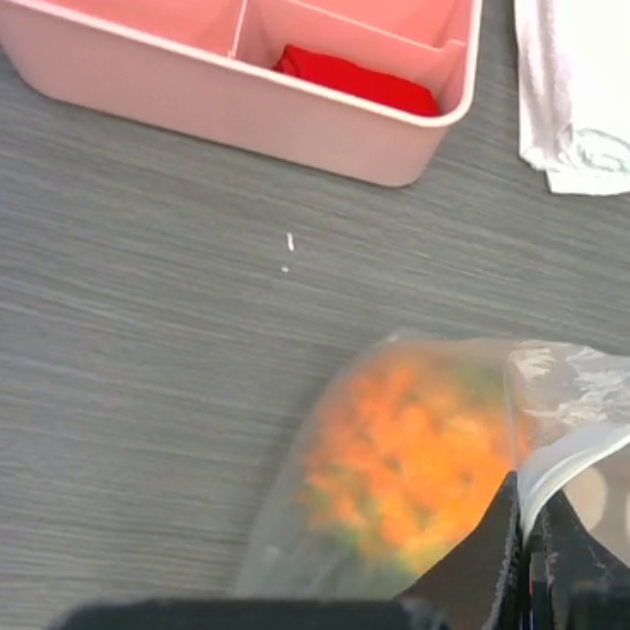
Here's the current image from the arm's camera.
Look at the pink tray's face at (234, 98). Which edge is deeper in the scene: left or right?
left
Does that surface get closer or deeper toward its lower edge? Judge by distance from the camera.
deeper
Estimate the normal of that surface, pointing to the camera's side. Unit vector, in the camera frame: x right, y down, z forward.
[-0.17, 0.95, -0.26]
